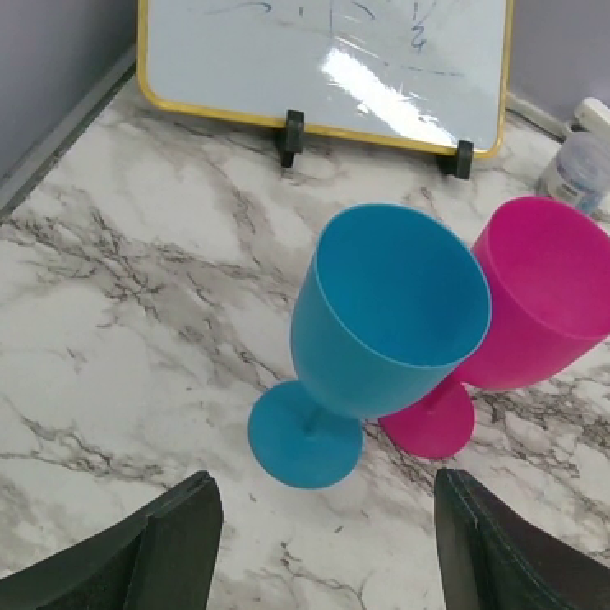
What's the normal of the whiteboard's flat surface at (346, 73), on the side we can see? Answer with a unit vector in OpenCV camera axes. x=0.26, y=-0.02, z=-0.97
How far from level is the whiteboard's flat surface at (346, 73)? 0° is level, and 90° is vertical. 32 deg.
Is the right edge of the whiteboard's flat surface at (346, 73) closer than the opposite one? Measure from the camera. No.
